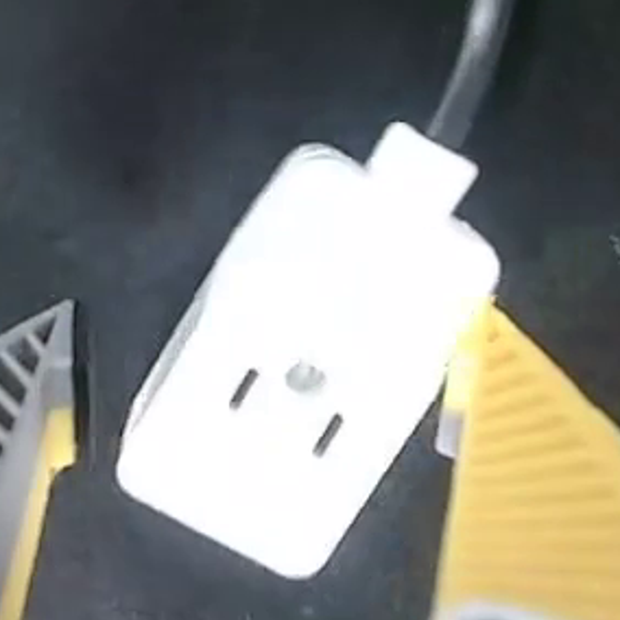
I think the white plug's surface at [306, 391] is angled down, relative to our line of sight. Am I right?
yep
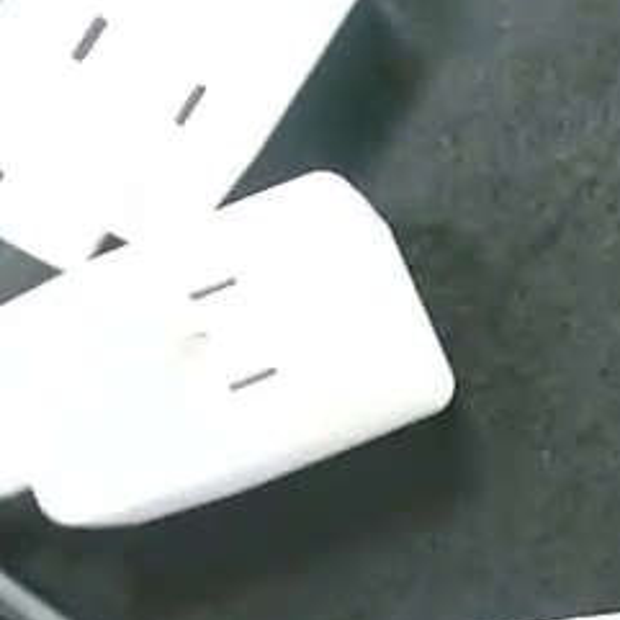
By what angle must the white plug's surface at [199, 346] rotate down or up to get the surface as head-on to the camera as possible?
turn it 8 deg down
